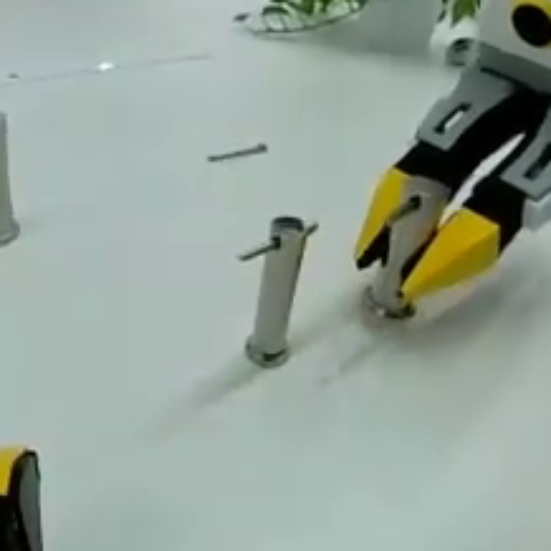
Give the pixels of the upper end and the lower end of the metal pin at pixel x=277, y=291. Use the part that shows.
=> x=290, y=217 and x=264, y=366
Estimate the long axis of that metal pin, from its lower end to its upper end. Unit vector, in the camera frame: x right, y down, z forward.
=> [0.13, -0.78, -0.61]
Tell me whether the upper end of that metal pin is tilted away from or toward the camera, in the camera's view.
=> Toward.
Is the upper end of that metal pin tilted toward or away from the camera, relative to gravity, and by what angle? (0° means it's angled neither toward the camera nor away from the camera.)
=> 2° toward.
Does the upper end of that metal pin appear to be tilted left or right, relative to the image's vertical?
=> Right.
